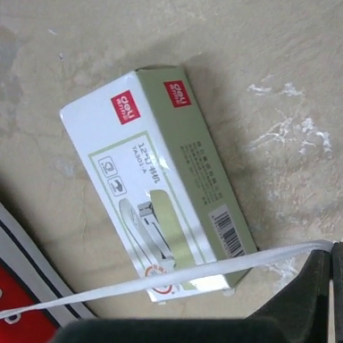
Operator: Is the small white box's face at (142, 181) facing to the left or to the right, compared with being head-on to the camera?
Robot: left
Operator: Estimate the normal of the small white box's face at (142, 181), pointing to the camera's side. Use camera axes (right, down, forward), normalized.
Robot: [-0.63, 0.26, -0.73]
